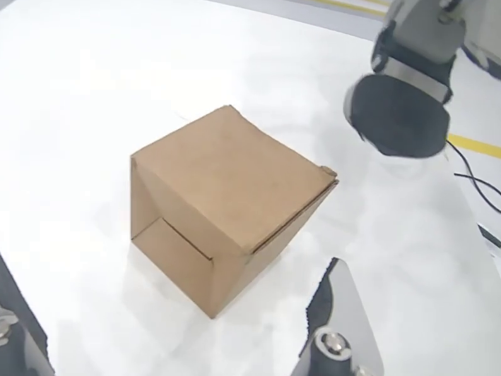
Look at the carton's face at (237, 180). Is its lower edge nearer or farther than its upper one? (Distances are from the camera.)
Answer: nearer
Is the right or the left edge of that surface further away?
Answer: right
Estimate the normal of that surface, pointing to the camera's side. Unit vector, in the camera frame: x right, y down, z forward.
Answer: x=0.28, y=-0.67, z=-0.68
